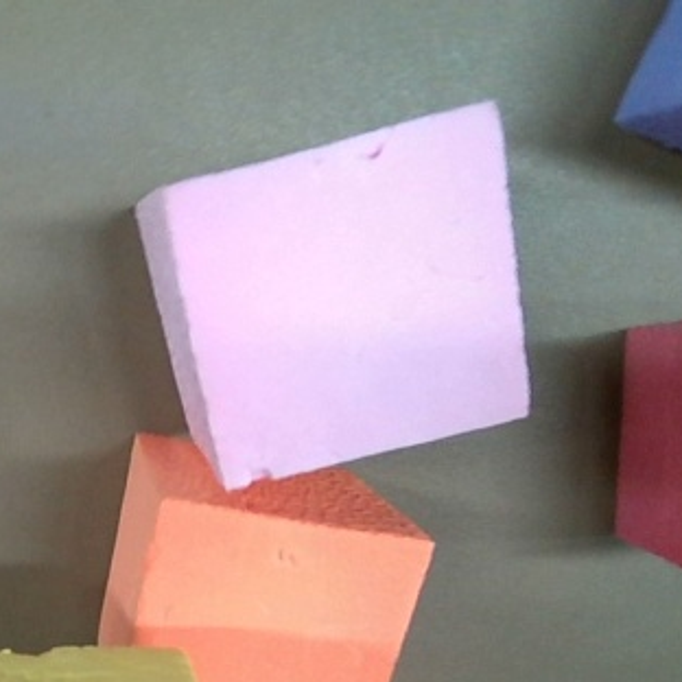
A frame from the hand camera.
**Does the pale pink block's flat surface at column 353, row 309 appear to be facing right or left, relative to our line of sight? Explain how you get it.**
Normal (right, down, forward): [0.31, 0.11, -0.95]
Result: Right

